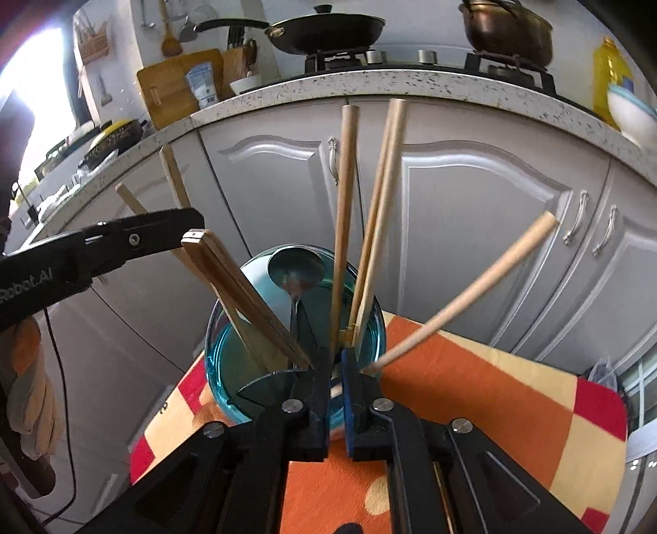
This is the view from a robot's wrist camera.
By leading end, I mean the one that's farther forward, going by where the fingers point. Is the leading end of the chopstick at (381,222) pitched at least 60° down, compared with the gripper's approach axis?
yes
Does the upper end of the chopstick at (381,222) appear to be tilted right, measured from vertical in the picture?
yes
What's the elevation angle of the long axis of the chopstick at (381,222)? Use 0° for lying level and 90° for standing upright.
71°
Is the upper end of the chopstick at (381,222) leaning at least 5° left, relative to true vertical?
no
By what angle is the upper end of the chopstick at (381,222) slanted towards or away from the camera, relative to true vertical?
14° away
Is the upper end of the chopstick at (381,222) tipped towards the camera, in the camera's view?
yes
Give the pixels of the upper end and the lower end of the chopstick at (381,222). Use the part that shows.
(400,99) and (354,346)
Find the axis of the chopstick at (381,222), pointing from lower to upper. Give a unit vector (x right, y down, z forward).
[0.08, -0.85, -0.52]
